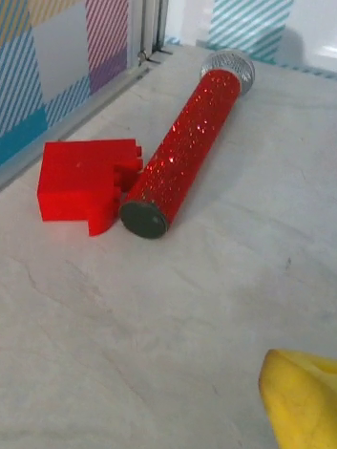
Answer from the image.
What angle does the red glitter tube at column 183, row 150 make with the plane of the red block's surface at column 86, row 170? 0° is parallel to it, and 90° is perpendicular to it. 1°
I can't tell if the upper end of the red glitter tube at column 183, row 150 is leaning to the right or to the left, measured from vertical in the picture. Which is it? right
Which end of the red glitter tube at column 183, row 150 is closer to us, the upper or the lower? lower
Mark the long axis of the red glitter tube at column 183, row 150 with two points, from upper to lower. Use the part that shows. column 237, row 52 and column 136, row 234
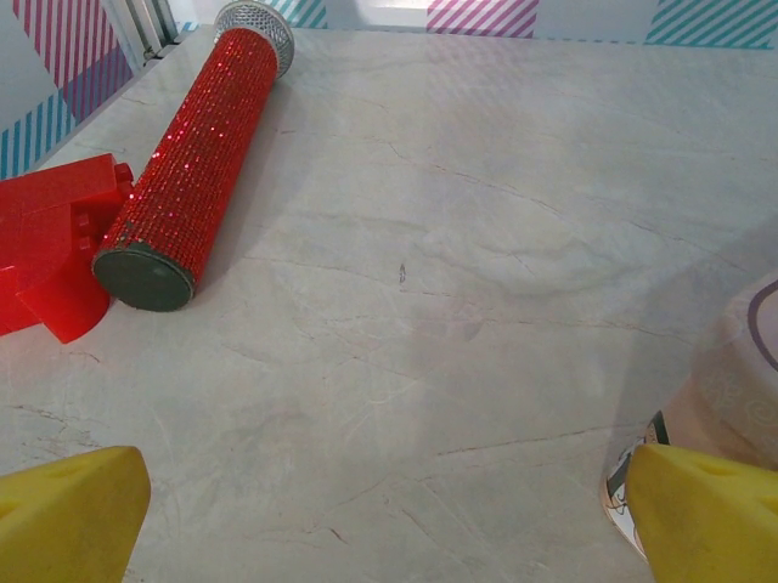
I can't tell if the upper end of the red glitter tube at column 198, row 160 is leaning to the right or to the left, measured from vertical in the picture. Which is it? right
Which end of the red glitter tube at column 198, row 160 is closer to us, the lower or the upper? lower
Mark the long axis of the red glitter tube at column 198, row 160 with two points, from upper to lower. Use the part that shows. column 269, row 7 and column 132, row 306
